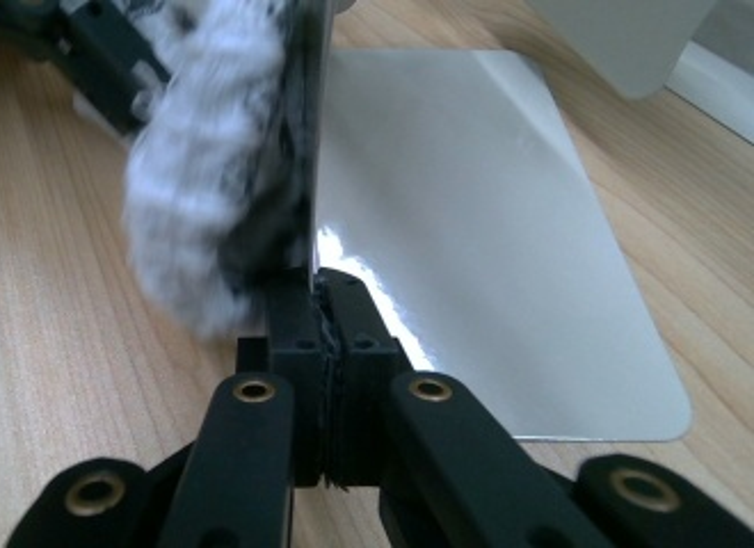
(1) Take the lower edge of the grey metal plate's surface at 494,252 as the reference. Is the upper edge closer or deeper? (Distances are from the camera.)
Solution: deeper
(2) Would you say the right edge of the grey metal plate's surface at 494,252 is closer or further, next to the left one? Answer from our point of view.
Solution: further
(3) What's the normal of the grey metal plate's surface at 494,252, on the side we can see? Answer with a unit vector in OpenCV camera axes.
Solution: [0.20, -0.53, -0.82]
